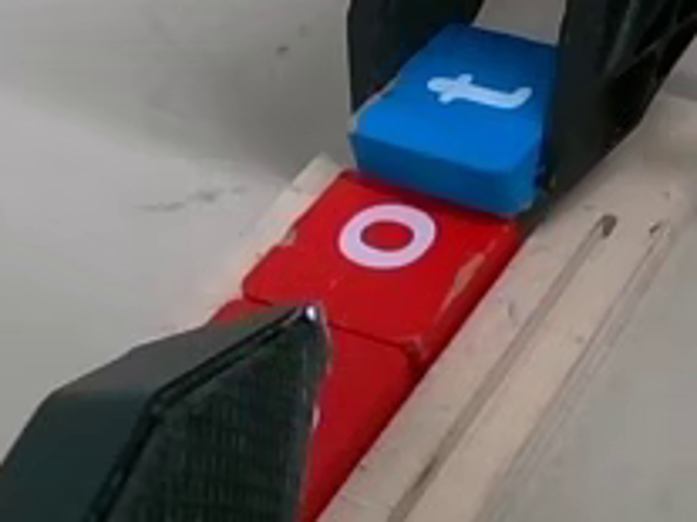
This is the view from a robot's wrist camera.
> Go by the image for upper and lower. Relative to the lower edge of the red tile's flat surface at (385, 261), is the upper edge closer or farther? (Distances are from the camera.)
farther
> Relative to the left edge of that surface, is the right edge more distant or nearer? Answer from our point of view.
nearer
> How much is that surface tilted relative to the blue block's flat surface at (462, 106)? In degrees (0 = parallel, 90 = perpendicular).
2 degrees
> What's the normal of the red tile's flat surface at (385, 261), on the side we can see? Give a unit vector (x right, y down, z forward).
[-0.18, -0.71, -0.68]
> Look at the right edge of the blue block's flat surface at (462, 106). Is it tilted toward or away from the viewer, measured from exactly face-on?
toward
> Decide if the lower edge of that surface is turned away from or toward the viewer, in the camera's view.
toward
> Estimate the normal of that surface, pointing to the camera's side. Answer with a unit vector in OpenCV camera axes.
[-0.20, -0.72, -0.67]
